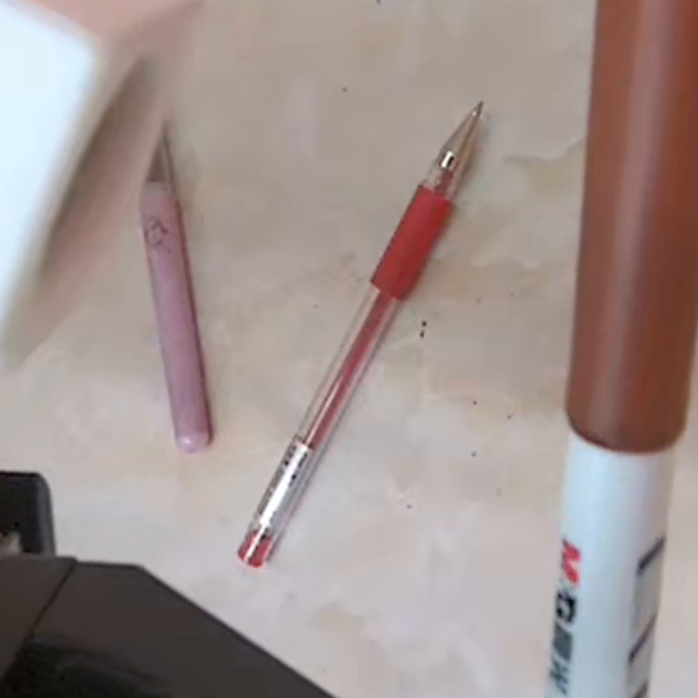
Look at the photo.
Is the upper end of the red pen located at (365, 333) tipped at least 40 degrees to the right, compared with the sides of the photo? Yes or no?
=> no
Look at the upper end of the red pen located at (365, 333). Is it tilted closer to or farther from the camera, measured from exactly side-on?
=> closer
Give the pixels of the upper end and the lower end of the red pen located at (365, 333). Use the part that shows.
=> (483, 105) and (246, 564)
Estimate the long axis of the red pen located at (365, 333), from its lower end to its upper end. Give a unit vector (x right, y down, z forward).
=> [0.47, -0.85, -0.24]
